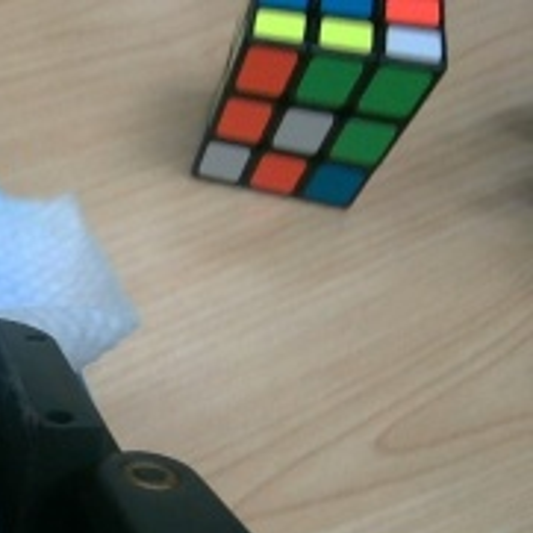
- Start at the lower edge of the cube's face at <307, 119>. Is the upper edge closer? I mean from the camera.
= yes
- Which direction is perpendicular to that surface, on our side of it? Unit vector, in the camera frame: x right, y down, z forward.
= x=-0.06, y=0.71, z=-0.70
